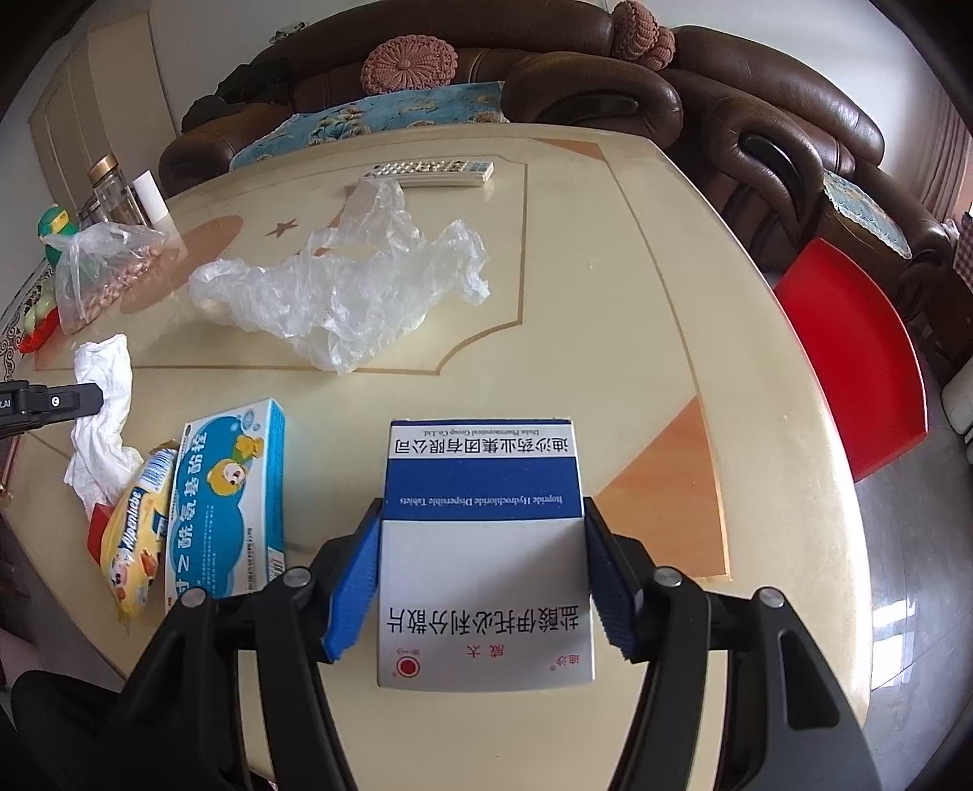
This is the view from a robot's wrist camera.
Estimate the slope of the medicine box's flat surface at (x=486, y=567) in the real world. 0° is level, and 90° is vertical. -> 6°
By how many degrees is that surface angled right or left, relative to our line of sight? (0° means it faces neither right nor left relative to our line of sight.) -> 1° right
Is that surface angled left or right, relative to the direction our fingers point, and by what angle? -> 0°
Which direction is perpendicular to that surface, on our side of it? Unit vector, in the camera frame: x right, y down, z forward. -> x=0.02, y=-0.51, z=-0.86
